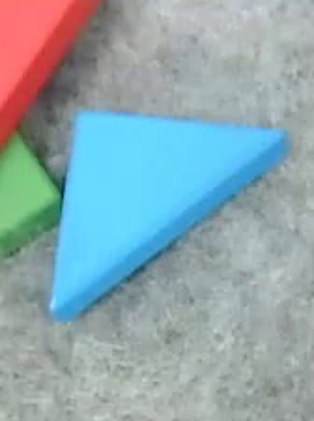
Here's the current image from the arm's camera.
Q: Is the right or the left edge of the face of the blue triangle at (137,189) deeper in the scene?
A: left
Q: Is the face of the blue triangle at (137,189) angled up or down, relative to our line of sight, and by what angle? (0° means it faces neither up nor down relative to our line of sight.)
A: 19° up
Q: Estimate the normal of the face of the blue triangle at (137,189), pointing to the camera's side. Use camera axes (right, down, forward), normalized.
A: [-0.13, -0.31, -0.94]
